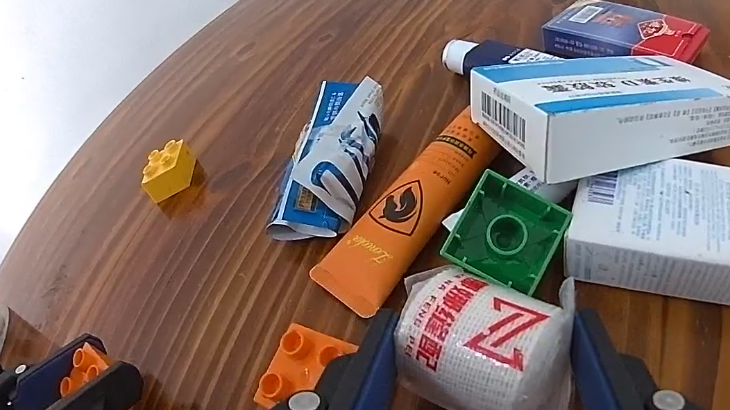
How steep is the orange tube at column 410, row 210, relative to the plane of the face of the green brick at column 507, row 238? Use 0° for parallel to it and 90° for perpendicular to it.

10 degrees

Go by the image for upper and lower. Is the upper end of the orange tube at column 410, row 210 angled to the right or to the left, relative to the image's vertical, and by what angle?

39 degrees to the right

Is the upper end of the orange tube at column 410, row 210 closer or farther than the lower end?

farther

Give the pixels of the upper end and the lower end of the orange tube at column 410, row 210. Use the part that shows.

column 484, row 122 and column 337, row 300

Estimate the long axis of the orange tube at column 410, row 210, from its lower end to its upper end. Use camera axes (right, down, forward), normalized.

[0.64, -0.76, 0.12]

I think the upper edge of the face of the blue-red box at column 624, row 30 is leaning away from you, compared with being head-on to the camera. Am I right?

yep

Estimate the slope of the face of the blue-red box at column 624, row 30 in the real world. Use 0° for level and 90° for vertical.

1 degree

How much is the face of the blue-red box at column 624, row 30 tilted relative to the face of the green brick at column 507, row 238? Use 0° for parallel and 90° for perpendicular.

25 degrees

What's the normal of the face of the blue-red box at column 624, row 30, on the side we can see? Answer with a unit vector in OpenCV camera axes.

[-0.38, -0.59, -0.71]

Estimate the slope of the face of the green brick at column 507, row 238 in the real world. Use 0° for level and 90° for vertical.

25 degrees

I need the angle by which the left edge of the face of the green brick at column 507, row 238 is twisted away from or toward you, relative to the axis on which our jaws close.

4 degrees away from me

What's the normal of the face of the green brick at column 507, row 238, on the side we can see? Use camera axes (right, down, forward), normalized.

[-0.33, -0.21, -0.92]

